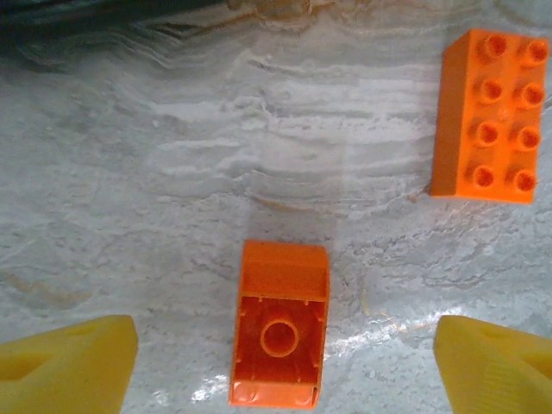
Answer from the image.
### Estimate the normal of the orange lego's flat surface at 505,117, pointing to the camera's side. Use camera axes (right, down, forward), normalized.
(0.07, 0.02, -1.00)

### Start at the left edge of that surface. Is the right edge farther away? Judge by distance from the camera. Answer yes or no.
yes

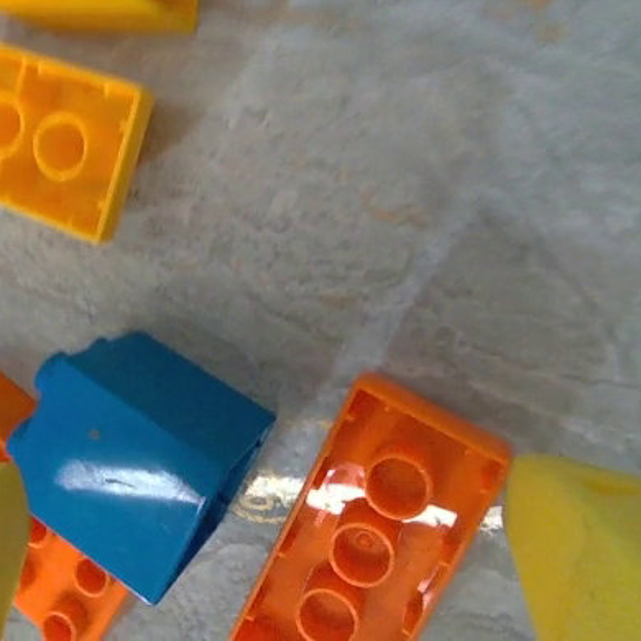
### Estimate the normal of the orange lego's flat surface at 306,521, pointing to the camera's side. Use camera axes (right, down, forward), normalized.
(-0.26, 0.16, -0.95)

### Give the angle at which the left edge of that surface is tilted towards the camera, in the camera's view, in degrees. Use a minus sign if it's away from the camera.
-18

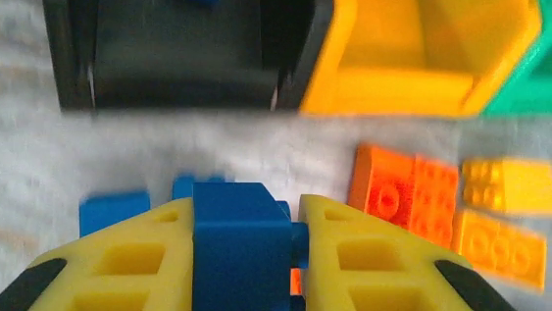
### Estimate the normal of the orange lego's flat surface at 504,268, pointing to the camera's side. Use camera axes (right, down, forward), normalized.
(0.30, 0.05, -0.95)

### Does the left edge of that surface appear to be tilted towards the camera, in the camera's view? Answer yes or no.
yes

